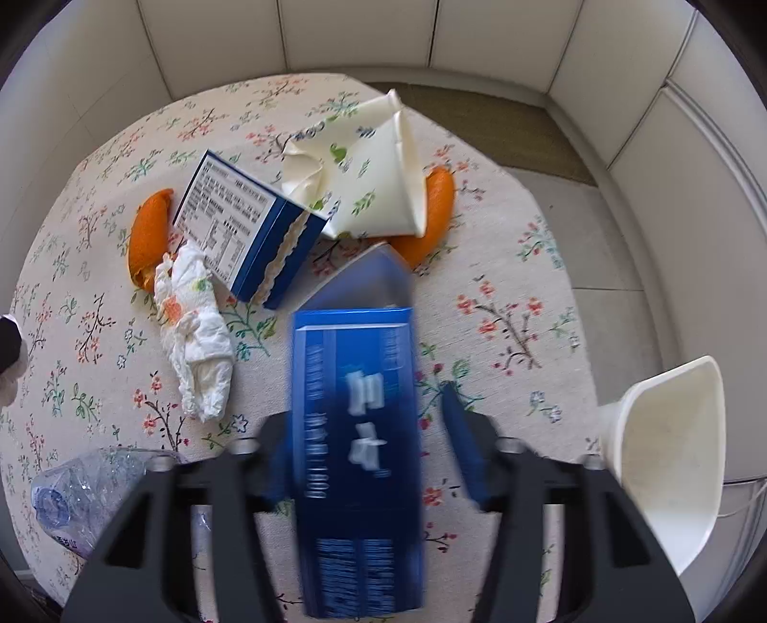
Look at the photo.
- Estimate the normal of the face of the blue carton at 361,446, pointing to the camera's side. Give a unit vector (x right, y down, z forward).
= x=0.04, y=-0.35, z=-0.94
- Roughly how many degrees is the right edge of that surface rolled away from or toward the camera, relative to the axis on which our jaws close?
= away by 1 degree
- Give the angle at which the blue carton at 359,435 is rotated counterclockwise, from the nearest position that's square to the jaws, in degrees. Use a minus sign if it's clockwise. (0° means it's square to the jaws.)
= 1
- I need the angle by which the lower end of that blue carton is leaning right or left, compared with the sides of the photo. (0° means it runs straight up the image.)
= 0 degrees
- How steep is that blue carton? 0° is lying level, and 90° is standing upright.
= 1 degree
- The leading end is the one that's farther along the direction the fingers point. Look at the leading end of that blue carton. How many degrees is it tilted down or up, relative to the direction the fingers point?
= up by 55 degrees
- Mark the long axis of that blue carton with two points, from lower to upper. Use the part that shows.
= 363,619 and 360,244
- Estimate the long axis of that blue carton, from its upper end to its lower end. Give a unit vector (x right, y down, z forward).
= x=0.02, y=0.93, z=-0.37
